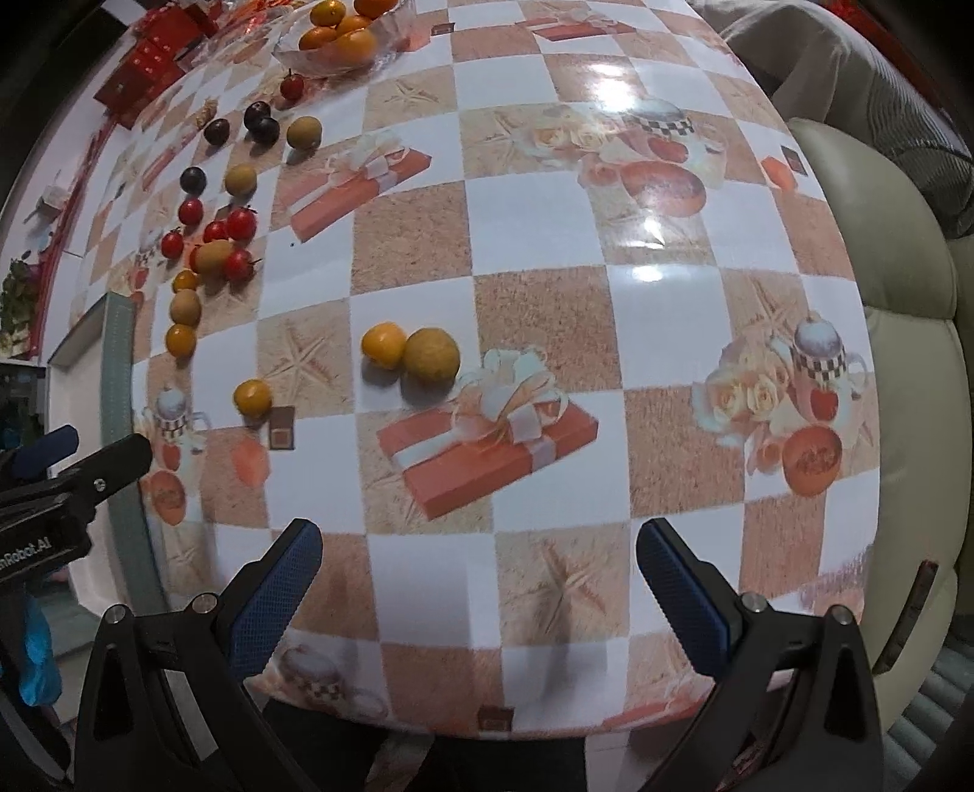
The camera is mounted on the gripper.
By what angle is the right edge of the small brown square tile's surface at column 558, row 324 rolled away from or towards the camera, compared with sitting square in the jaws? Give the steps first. Normal (right, down, forward): x=-0.10, y=-0.06, z=-0.99
Line between the fingertips: x=1.00, y=0.00, z=0.02
Result: towards the camera by 7 degrees
